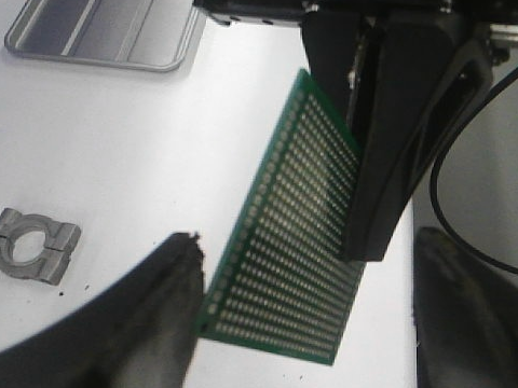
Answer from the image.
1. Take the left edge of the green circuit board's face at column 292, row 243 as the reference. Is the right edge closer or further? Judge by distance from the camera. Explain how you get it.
Normal (right, down, forward): (0.78, 0.30, -0.55)
Result: further
